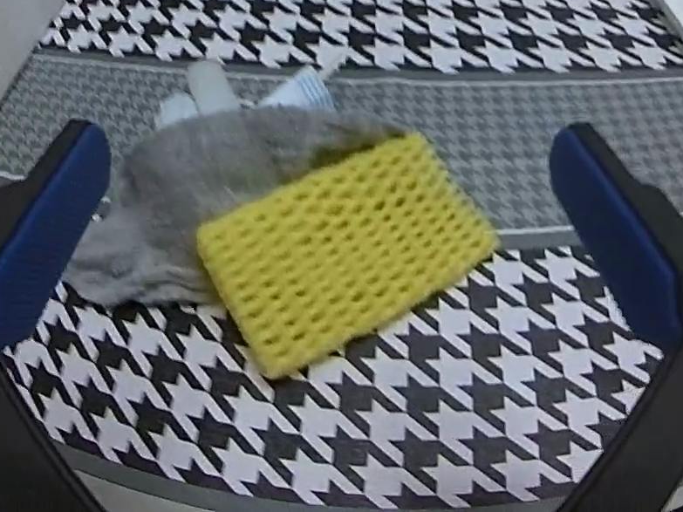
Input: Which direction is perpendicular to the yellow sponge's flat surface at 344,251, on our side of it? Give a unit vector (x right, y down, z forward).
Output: (0.26, -0.22, -0.94)
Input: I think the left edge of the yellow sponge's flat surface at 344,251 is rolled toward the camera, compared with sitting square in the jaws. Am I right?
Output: Yep
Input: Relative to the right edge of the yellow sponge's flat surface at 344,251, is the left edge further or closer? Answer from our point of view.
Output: Closer
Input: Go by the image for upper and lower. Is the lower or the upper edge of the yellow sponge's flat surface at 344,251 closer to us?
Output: Lower
